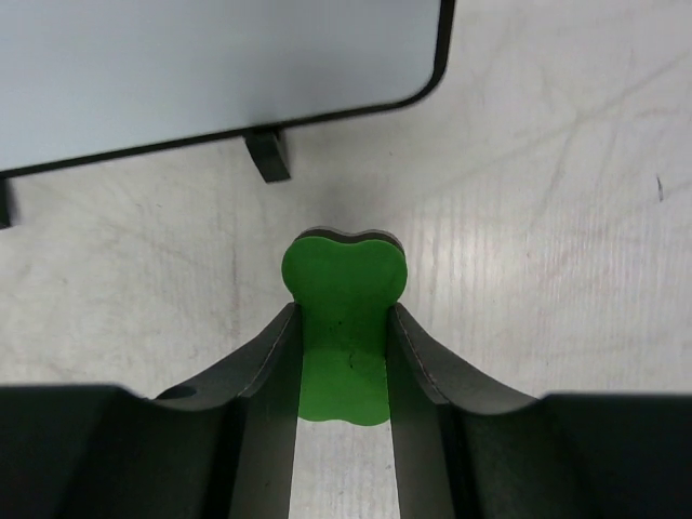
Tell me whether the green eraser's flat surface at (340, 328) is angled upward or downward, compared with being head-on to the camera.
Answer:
Down.
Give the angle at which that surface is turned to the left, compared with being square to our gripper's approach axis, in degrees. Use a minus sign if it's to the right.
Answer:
2
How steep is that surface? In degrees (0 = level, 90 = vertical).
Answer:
12°.
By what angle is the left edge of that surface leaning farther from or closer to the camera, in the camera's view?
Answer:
Farther by 3°.
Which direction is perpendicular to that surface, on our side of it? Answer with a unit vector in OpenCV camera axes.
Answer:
(-0.03, 0.32, -0.95)
